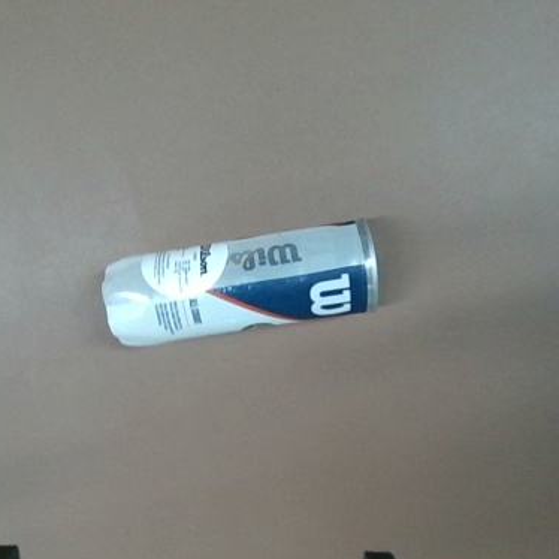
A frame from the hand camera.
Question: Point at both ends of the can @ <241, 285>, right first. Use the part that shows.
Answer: <380, 260> and <105, 310>

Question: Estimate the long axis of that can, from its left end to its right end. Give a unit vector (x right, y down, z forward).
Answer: [0.99, -0.17, 0.01]

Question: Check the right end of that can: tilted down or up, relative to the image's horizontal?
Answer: Up

